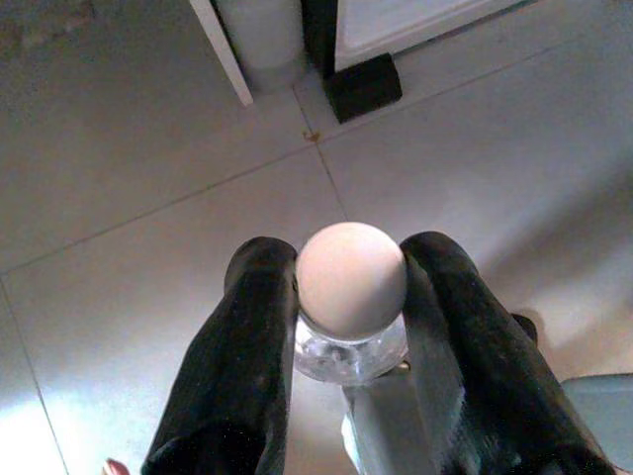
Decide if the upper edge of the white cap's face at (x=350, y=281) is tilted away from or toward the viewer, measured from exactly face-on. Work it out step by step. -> Normal (right, down, forward): [-0.01, -0.31, -0.95]
Result: away
